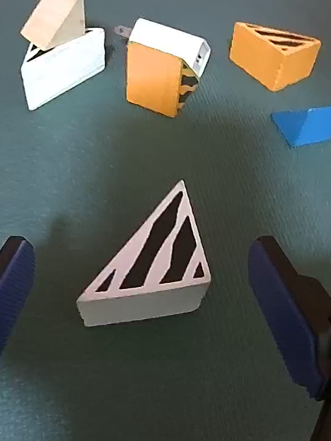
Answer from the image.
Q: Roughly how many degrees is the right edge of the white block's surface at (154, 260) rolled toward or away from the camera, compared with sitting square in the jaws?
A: Toward by 5 deg
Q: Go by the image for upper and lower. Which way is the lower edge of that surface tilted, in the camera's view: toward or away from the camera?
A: Toward
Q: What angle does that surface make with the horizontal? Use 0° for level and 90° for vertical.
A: 8 deg
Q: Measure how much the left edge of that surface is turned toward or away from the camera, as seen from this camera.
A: Away by 3 deg
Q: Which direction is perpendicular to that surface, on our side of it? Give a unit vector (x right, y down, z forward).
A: [-0.03, -0.59, -0.81]
